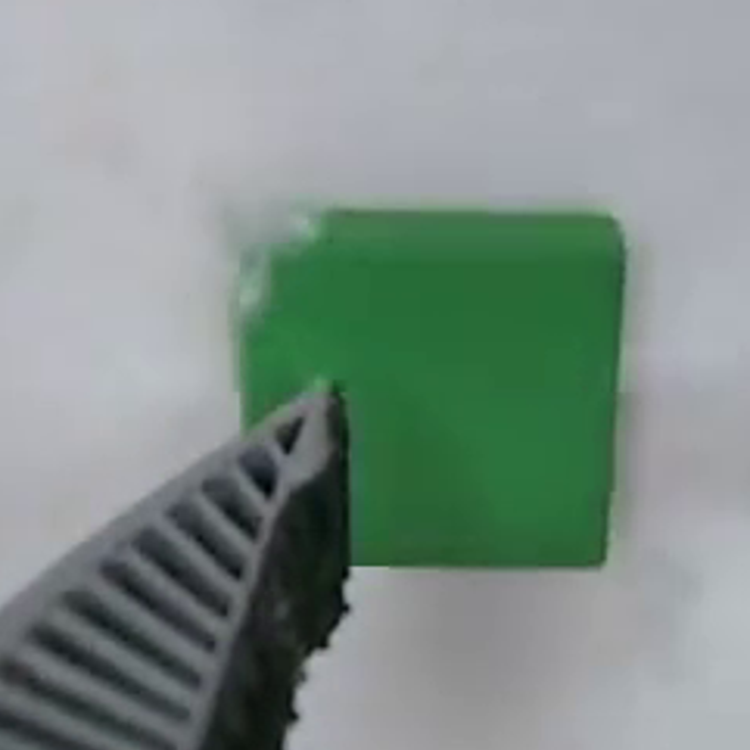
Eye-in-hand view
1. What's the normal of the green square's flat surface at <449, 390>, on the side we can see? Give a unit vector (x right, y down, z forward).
[-0.03, 0.52, -0.85]
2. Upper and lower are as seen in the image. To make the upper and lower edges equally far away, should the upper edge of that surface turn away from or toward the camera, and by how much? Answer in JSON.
{"turn": "away", "degrees": 32}
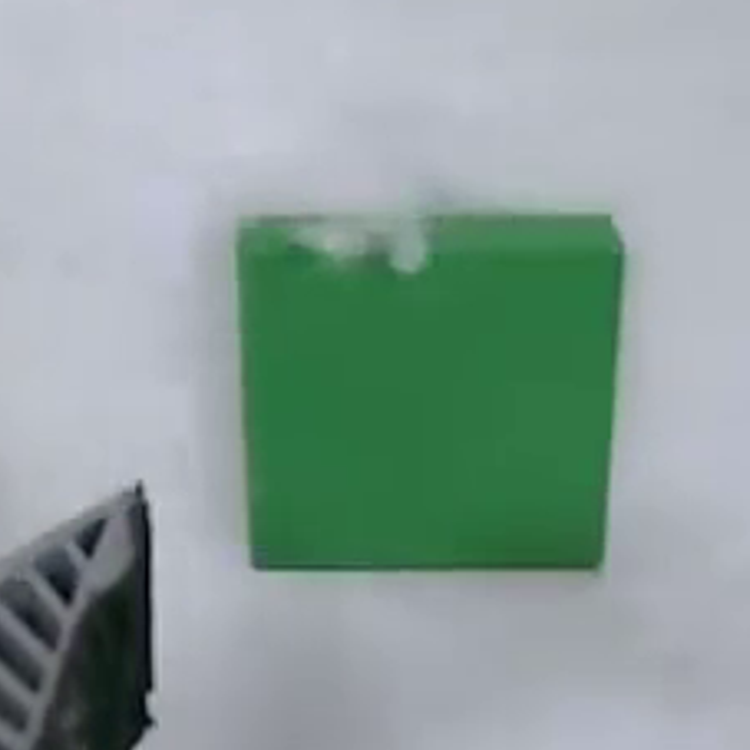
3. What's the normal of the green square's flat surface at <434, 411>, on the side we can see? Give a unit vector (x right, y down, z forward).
[-0.08, 0.45, -0.89]
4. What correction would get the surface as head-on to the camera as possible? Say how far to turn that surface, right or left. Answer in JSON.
{"turn": "right", "degrees": 3}
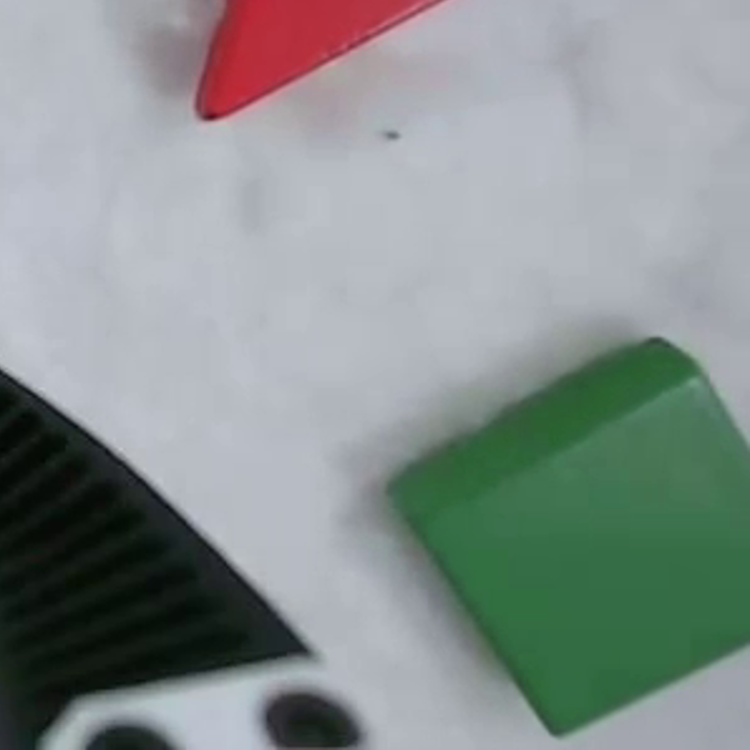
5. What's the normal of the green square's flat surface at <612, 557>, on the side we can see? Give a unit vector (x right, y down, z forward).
[0.21, 0.32, -0.92]
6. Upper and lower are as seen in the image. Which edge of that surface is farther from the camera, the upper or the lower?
Lower.
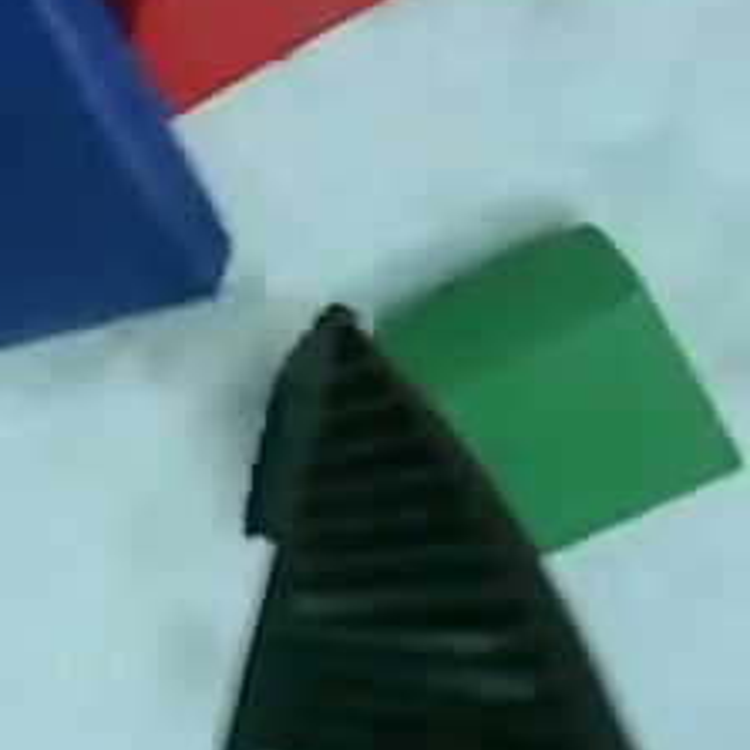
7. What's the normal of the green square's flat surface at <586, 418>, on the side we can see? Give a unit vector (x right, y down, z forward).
[0.37, 0.66, -0.66]
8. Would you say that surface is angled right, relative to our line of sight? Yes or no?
Yes.
